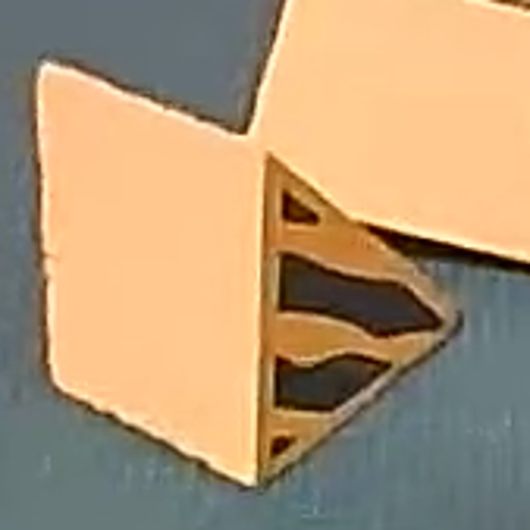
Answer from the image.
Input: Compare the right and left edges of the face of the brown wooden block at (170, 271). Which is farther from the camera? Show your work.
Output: Normal (right, down, forward): x=-0.60, y=0.43, z=-0.67
Result: left
